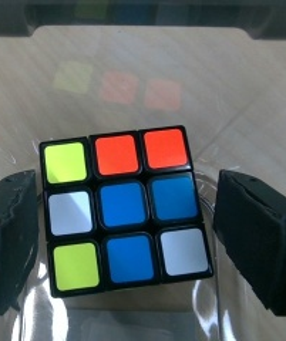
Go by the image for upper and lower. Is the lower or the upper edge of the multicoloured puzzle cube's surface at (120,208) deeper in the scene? the upper edge
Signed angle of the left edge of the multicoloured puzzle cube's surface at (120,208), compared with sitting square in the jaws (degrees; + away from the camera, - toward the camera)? 2
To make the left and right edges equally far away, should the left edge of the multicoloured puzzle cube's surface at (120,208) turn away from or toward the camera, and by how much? turn it away from the camera by 2 degrees
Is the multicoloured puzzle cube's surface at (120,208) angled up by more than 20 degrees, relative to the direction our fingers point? yes
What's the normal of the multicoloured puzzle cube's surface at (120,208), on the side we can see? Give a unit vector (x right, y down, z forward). [0.11, -0.28, -0.95]
